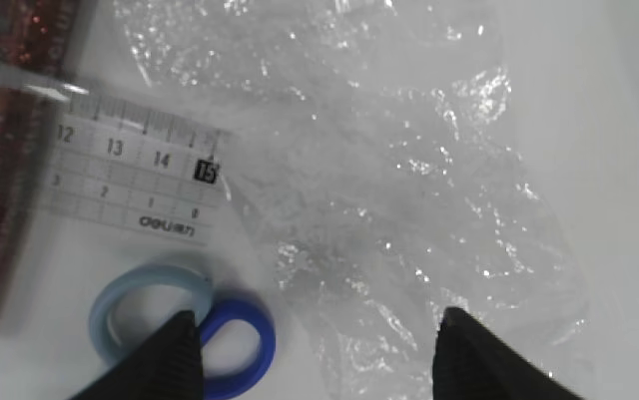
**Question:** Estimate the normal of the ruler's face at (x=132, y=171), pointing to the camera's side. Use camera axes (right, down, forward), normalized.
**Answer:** (0.14, 0.30, -0.94)

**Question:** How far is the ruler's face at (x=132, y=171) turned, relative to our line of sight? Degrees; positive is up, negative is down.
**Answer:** -15

